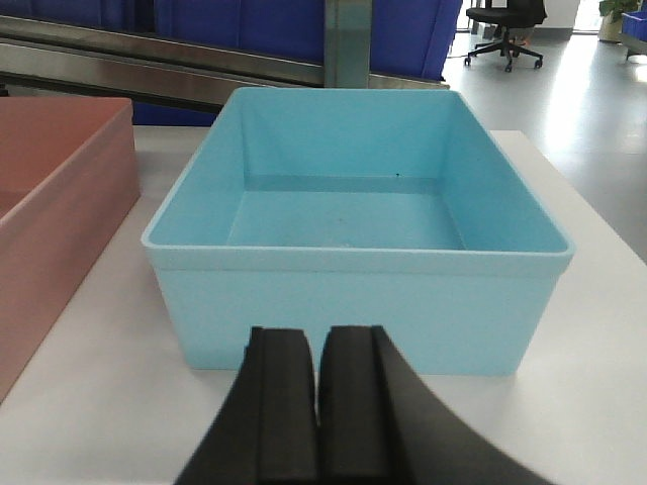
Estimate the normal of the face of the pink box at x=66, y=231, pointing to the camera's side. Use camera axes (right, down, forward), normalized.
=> [0.99, 0.10, 0.06]
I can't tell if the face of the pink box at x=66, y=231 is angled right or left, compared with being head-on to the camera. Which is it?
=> right
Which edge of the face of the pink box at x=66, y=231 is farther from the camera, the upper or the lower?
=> the lower edge
